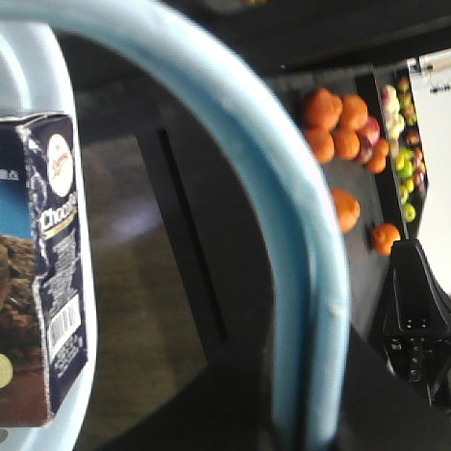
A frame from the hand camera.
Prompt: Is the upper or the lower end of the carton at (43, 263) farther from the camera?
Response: lower

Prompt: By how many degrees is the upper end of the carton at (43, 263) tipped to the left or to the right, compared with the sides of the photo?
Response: 0 degrees

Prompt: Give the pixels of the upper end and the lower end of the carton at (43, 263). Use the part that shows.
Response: (43, 113) and (44, 424)

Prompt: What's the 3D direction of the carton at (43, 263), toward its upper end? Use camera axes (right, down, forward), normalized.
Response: [0.05, -0.98, -0.20]

